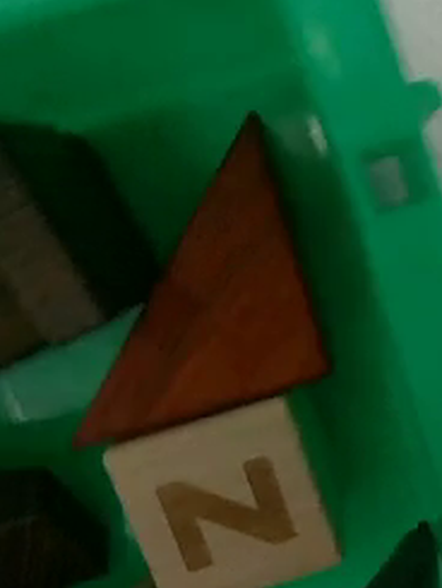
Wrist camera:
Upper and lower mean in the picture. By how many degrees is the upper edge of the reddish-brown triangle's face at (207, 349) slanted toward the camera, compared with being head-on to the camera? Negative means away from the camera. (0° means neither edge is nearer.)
-11
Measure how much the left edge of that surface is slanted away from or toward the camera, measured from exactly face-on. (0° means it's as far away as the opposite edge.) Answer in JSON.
{"direction": "away", "degrees": 14}
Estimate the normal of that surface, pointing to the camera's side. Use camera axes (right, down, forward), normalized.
[-0.23, -0.23, -0.95]
